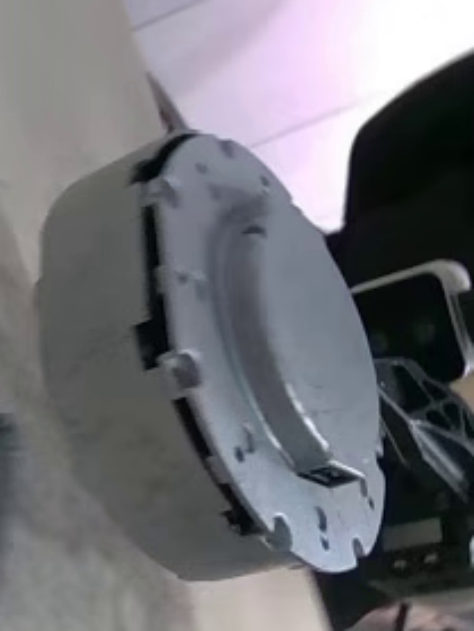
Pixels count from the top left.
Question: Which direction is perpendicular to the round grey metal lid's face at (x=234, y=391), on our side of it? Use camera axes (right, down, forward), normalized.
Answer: x=0.83, y=-0.36, z=-0.42

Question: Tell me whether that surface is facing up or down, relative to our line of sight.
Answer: Up

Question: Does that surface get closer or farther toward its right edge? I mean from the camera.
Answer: Farther

